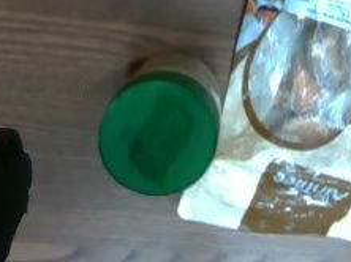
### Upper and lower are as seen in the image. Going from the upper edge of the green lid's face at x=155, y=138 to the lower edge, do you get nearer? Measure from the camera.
nope

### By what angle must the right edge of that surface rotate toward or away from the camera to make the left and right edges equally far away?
turn it away from the camera by 8°

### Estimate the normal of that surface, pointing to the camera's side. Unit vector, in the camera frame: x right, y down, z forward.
x=-0.09, y=0.31, z=-0.95

